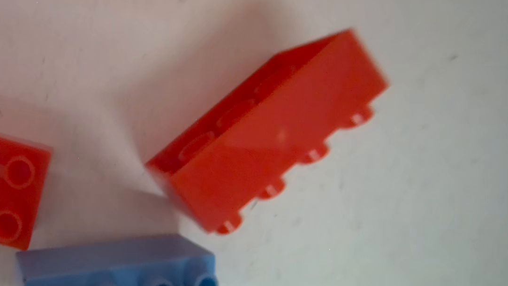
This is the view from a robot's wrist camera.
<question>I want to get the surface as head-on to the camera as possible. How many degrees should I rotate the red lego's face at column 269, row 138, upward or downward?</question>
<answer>turn it 3 deg up</answer>
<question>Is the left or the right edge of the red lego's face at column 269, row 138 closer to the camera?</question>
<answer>left</answer>
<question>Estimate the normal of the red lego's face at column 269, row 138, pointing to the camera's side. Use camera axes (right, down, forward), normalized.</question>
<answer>[0.50, 0.05, -0.87]</answer>
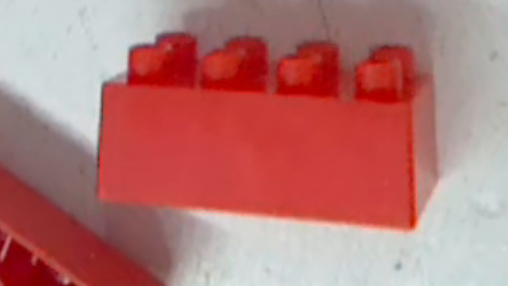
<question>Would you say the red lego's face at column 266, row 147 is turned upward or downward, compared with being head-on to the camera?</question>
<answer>down</answer>
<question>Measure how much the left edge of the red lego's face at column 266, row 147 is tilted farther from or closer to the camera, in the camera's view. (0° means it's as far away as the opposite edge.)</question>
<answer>17 deg farther</answer>
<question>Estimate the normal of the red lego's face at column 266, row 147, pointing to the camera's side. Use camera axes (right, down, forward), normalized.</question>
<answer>[-0.29, 0.20, -0.94]</answer>
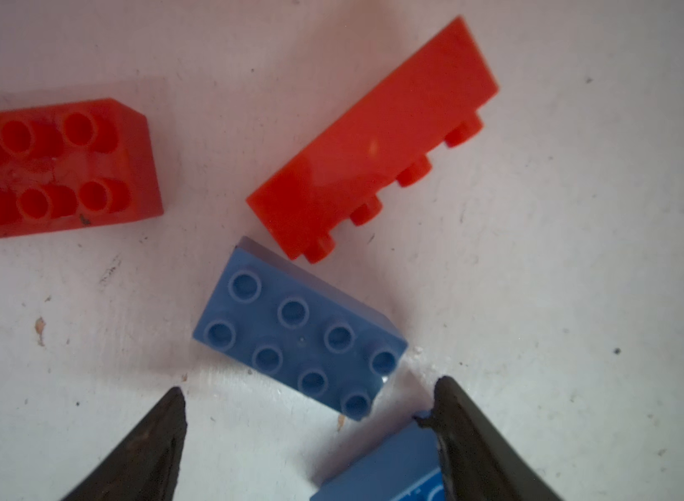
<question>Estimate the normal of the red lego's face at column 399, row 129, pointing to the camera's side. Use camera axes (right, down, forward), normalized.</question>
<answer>[0.22, 0.20, -0.95]</answer>
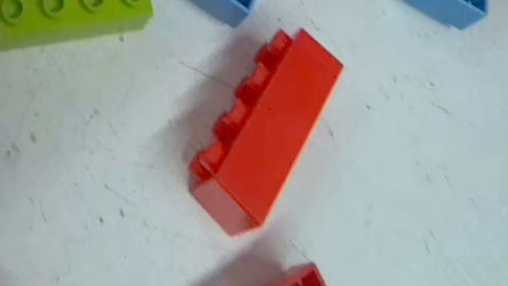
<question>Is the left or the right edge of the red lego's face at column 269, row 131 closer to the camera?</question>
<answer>left</answer>
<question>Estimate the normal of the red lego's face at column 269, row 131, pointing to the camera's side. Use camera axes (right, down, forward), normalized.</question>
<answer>[0.33, -0.20, -0.92]</answer>
